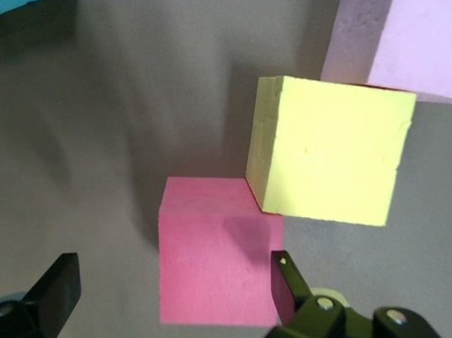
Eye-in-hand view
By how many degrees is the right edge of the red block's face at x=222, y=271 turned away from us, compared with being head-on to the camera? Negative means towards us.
5
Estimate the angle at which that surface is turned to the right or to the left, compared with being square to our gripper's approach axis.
0 deg
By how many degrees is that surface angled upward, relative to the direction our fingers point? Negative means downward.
-3
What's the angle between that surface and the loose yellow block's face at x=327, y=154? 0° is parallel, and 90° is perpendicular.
1 deg
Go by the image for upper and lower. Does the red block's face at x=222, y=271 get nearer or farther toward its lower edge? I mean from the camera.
farther
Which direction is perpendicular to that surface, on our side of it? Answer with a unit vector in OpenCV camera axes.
[0.09, 0.26, -0.96]
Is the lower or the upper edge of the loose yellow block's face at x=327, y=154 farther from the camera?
the lower edge
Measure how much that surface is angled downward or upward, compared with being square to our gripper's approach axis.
3 deg downward
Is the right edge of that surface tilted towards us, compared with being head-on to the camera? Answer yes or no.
no
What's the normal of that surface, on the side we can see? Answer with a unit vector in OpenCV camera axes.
[0.08, 0.26, -0.96]
